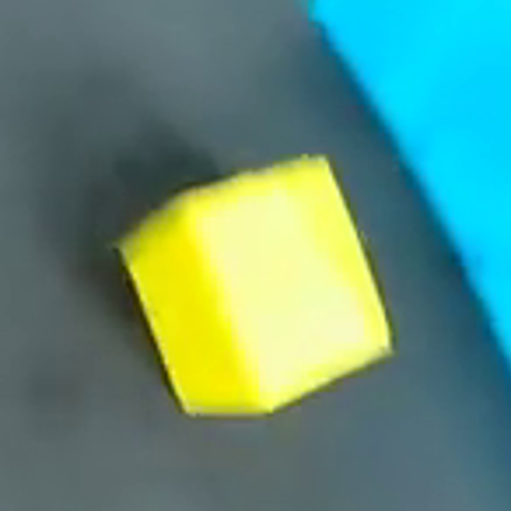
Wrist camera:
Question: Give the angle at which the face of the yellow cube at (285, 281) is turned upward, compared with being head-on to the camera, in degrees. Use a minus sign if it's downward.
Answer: 10

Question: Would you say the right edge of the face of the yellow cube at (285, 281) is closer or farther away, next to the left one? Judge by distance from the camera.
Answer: Farther away.

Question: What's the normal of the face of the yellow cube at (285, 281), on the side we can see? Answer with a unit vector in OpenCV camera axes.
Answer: x=0.46, y=-0.19, z=-0.87

